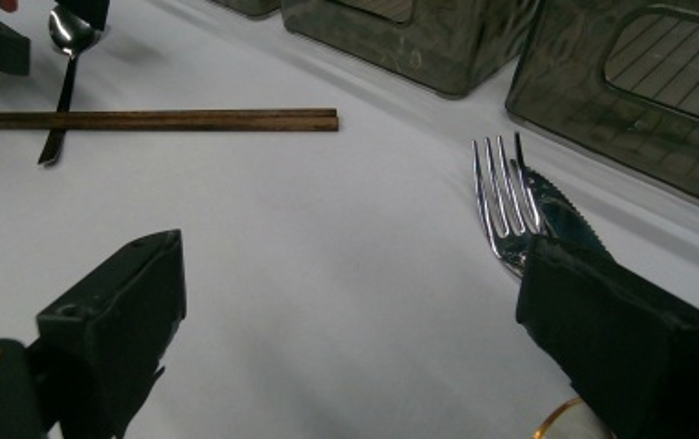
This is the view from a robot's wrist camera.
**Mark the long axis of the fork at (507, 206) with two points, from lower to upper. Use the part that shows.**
(514, 277) and (499, 135)

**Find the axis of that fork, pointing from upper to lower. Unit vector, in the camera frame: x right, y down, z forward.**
(-0.16, 0.77, -0.61)

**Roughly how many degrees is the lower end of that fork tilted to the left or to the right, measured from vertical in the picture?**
6 degrees right

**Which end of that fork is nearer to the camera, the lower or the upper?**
lower

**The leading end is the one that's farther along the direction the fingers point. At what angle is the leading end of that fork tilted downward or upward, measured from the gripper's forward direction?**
35 degrees up

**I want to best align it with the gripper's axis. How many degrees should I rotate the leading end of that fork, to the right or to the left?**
turn it 15 degrees left

